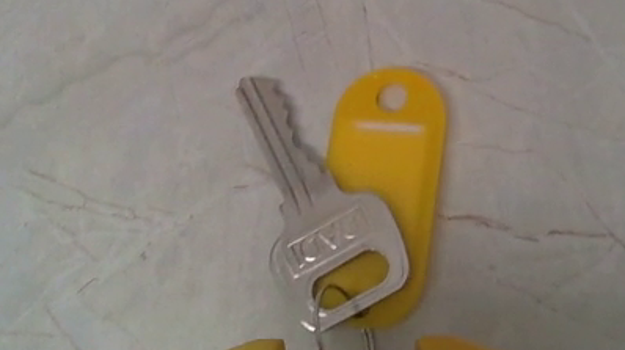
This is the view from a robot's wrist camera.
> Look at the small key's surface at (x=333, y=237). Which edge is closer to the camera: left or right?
Right
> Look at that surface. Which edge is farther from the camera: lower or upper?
Upper
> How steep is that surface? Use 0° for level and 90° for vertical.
6°
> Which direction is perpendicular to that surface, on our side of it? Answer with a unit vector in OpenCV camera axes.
[-0.38, -0.24, -0.89]
